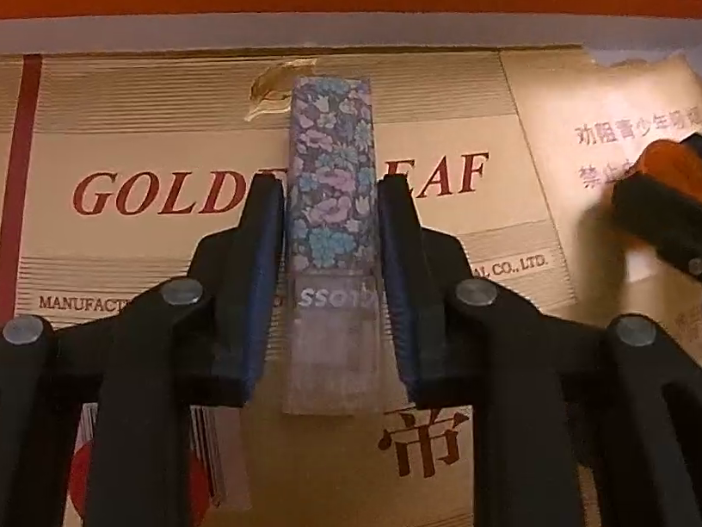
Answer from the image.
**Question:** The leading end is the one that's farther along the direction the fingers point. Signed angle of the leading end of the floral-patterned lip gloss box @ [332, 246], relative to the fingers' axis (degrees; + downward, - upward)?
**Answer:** -38

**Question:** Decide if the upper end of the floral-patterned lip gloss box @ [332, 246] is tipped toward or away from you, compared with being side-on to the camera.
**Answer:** away from me

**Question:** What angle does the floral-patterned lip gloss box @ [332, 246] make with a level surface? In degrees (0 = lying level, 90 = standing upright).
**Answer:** 3 deg

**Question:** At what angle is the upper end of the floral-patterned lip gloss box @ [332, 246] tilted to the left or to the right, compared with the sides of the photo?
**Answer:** 2 deg to the left

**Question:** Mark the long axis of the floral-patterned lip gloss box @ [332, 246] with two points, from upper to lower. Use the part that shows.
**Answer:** [328, 76] and [337, 413]

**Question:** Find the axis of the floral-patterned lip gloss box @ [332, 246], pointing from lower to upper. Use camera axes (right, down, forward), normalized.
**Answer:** (-0.04, -0.97, 0.24)

